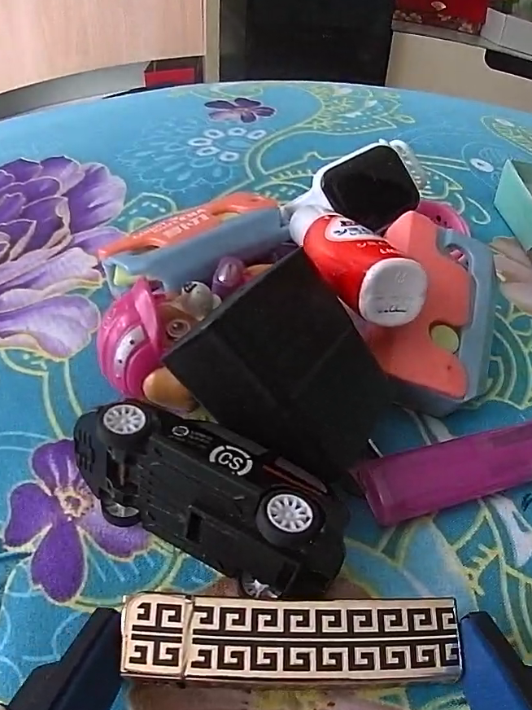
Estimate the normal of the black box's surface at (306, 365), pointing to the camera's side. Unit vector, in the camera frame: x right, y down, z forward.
x=0.62, y=-0.24, z=-0.75
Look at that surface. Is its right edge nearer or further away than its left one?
Further away.
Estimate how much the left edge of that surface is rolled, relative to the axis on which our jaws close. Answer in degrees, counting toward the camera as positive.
40
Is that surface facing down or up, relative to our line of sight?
Up.
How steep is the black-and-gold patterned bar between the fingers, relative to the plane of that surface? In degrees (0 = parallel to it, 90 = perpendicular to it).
37°.
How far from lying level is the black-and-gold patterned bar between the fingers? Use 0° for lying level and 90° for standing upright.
0°.
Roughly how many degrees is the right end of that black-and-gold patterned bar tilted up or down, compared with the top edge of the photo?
0°.
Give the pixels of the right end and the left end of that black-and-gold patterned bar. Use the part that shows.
(461, 638) and (119, 637)
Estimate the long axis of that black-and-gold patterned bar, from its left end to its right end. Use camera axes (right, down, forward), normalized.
x=1.00, y=0.04, z=0.01
